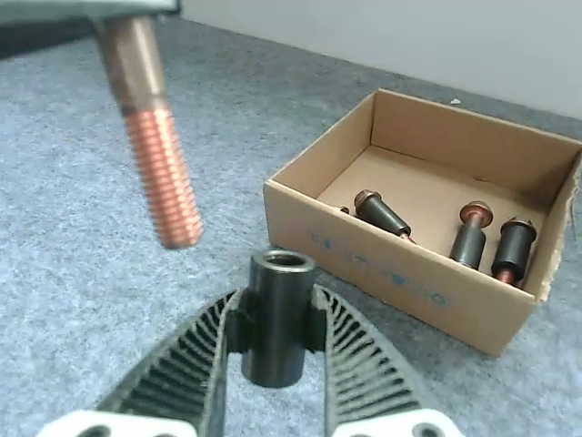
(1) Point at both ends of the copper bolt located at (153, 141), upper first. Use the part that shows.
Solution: (119, 19) and (184, 248)
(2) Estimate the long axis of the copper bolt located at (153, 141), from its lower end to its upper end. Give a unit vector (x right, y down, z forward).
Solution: [-0.19, -0.95, -0.27]
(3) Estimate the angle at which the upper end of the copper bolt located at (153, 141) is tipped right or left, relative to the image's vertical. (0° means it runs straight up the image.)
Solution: left by 16 deg
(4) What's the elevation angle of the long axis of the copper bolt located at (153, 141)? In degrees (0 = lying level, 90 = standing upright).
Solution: 62 deg
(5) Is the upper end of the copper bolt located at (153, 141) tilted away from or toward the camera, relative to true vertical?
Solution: away
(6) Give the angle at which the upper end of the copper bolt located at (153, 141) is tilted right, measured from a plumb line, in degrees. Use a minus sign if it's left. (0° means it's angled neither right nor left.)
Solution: 2
